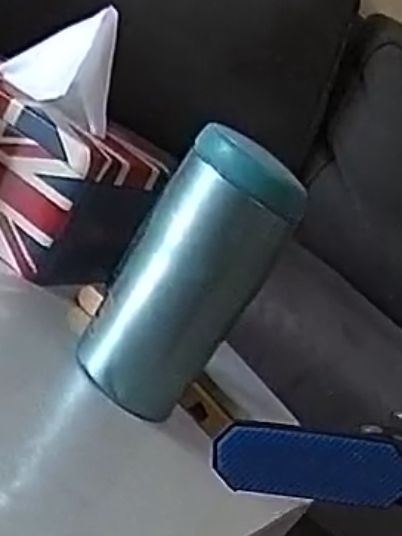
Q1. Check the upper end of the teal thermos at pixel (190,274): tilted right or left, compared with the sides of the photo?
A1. right

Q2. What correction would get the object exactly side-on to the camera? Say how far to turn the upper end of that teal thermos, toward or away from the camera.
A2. turn it 16 degrees away from the camera

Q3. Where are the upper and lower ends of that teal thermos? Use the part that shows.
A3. (263,147) and (110,400)

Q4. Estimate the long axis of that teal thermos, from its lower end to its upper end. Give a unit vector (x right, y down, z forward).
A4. [0.54, -0.80, -0.26]

